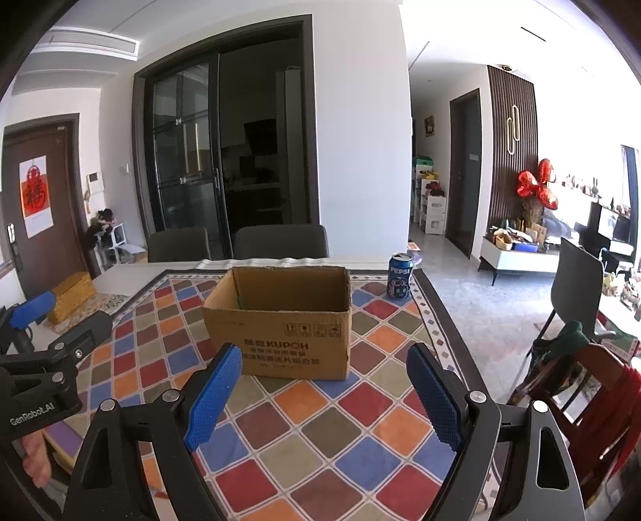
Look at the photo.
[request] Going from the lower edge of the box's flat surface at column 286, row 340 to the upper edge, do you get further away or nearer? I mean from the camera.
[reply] Nearer.
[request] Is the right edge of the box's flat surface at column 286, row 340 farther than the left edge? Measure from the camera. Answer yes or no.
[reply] No.
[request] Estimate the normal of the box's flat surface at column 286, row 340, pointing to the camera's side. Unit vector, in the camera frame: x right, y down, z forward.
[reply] x=-0.09, y=0.42, z=-0.91
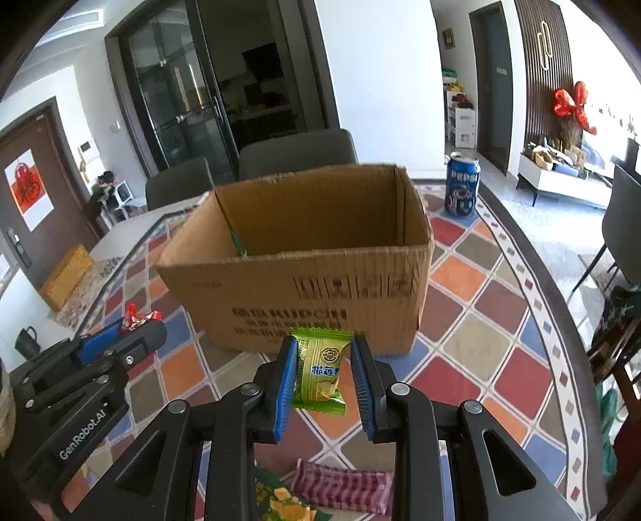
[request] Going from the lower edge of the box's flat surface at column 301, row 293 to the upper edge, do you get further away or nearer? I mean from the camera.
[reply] Nearer.
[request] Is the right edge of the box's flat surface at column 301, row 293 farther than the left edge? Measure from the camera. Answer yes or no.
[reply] No.
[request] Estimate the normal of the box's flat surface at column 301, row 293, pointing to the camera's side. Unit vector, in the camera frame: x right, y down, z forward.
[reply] x=-0.12, y=0.68, z=-0.72
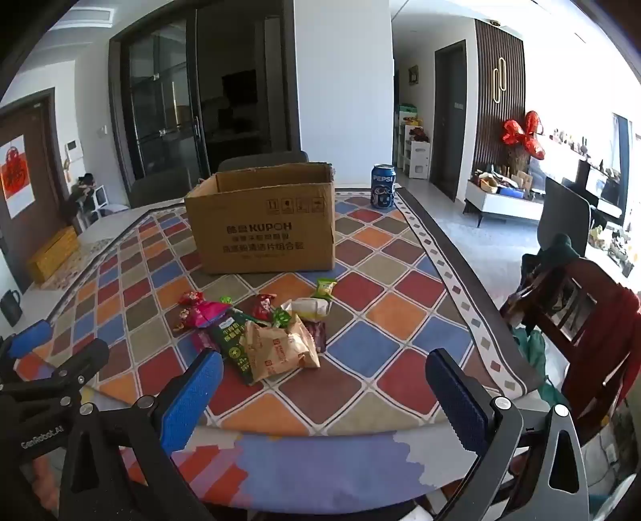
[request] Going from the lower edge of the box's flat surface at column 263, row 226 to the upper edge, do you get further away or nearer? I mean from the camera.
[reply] Nearer.
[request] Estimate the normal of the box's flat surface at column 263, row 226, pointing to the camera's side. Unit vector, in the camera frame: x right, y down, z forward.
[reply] x=-0.01, y=0.58, z=-0.81
